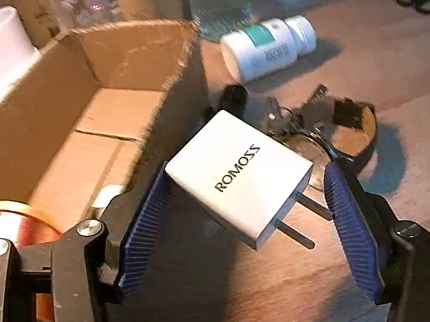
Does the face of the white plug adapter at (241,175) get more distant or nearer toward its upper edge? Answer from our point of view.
more distant
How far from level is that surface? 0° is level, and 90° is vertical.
9 deg
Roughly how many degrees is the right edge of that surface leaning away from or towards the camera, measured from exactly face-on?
towards the camera by 4 deg
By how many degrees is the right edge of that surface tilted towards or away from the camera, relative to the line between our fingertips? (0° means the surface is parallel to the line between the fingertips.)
towards the camera by 4 deg
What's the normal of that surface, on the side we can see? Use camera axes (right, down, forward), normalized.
[-0.14, -0.45, -0.88]
